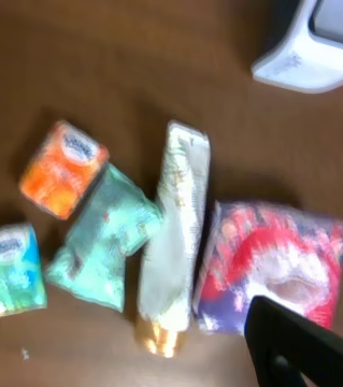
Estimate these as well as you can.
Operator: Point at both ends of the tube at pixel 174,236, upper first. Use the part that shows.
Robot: 191,123 and 156,354
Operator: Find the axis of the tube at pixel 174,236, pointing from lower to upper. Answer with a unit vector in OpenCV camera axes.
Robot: (0.14, -0.99, -0.07)
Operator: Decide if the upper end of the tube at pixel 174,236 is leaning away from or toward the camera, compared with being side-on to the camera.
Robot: toward
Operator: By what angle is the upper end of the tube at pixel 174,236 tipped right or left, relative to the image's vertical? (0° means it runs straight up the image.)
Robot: 9 degrees right
